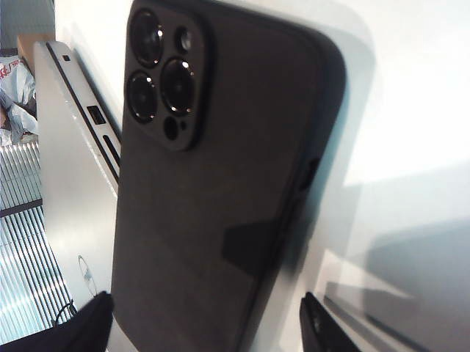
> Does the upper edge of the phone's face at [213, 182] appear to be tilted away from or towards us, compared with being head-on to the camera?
towards
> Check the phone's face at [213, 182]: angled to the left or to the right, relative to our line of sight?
left
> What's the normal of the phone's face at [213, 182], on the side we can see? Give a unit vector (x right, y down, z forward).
[-0.67, 0.24, -0.70]
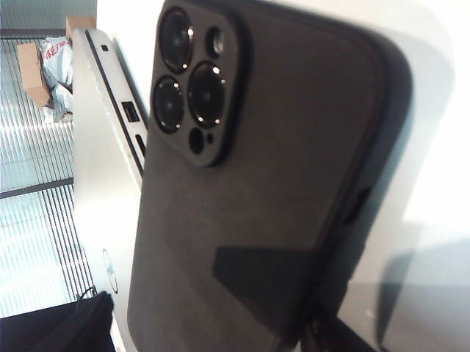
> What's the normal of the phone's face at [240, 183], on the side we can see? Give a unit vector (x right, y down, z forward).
[-0.75, 0.19, -0.63]
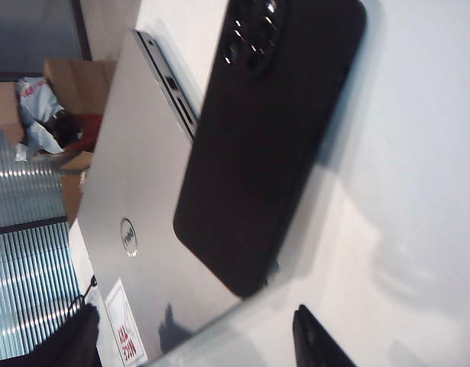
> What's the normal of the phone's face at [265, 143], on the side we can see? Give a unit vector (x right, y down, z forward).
[-0.69, 0.08, -0.72]
